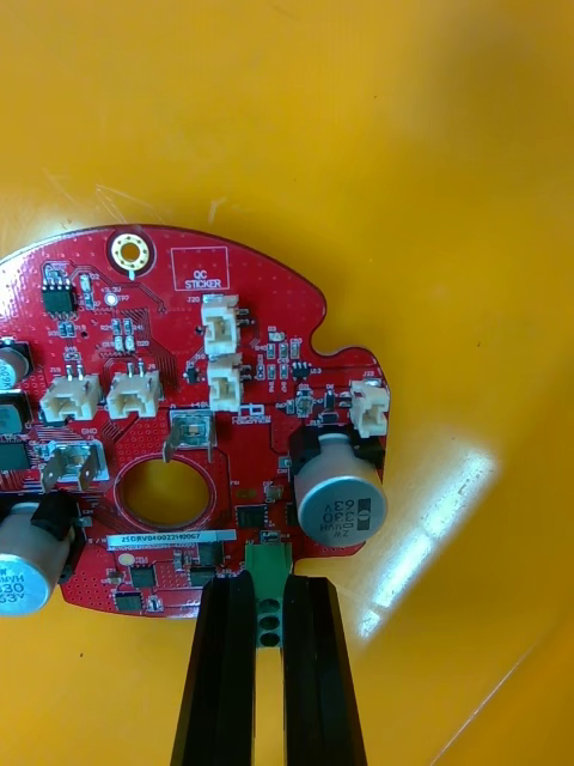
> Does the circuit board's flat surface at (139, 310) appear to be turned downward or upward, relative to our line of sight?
downward
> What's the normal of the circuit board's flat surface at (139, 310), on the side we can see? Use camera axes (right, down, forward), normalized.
[0.10, 0.40, -0.91]
